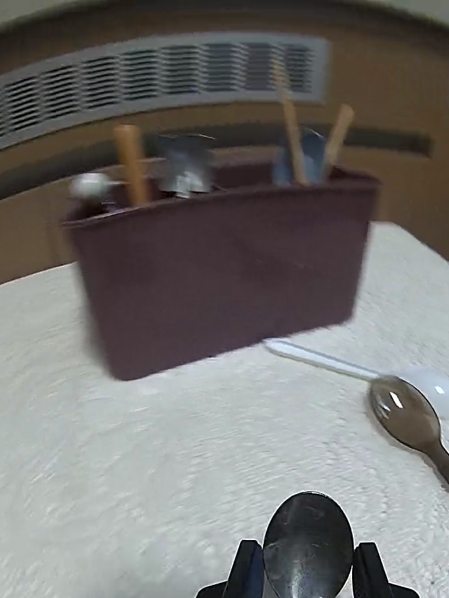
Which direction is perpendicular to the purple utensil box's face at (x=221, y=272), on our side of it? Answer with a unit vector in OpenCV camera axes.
x=0.34, y=0.47, z=-0.82
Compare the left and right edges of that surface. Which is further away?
right
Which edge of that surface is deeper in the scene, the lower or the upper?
lower
